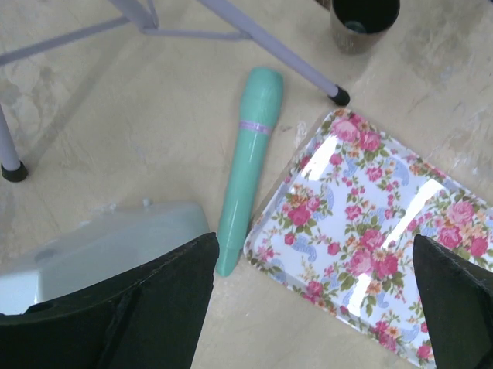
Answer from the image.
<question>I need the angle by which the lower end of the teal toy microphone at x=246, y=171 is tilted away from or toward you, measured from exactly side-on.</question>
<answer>away from me by 5 degrees</answer>
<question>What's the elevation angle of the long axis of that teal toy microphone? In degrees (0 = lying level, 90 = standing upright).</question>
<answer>5 degrees</answer>
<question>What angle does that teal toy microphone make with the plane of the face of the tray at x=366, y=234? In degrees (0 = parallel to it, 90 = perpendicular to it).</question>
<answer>4 degrees</answer>
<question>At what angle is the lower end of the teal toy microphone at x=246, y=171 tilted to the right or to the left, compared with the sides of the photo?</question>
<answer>to the left by 13 degrees</answer>
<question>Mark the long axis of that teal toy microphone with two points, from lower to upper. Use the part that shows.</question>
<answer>x=223, y=275 and x=269, y=68</answer>
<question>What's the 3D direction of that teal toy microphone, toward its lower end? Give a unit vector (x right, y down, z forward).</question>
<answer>(-0.21, 0.97, 0.11)</answer>
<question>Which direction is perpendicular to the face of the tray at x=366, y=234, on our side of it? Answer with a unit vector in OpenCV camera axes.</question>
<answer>(-0.16, 0.01, -0.99)</answer>
